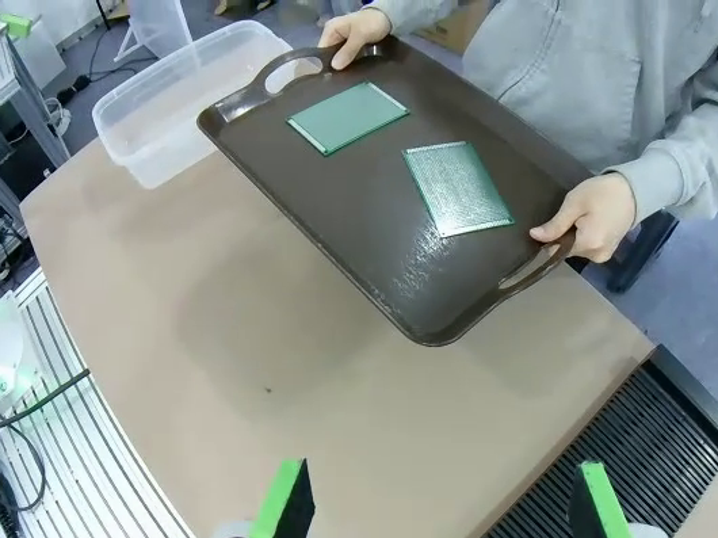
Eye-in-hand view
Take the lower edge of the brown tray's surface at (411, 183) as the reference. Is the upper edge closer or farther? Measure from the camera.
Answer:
farther
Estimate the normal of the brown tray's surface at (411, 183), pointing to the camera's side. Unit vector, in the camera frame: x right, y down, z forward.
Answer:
[0.01, -0.53, -0.85]
